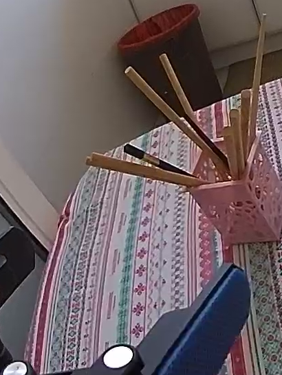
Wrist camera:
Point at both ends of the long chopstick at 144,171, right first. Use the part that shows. 203,184 and 86,157
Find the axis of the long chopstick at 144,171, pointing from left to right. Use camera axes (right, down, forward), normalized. [0.90, 0.16, 0.40]
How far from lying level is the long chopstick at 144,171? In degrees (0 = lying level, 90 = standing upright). 52°.
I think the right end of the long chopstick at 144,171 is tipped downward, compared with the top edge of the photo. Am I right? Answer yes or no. Yes.
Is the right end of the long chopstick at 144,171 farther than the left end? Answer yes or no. Yes.
